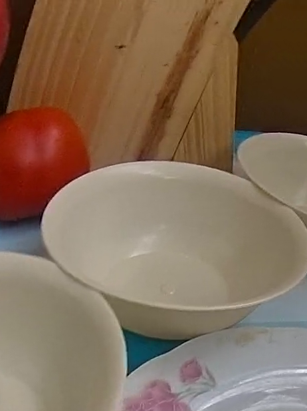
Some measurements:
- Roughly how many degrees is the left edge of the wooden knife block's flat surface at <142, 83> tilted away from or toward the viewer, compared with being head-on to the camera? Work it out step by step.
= Normal (right, down, forward): [-0.04, 0.50, -0.86]
Result: Away by 4°.
